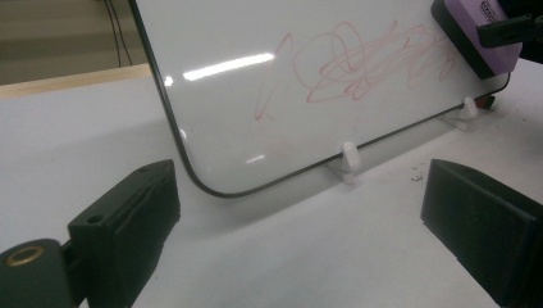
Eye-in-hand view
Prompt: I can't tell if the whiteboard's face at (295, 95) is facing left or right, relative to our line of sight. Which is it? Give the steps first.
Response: Normal (right, down, forward): x=0.41, y=-0.06, z=-0.91
Result: right

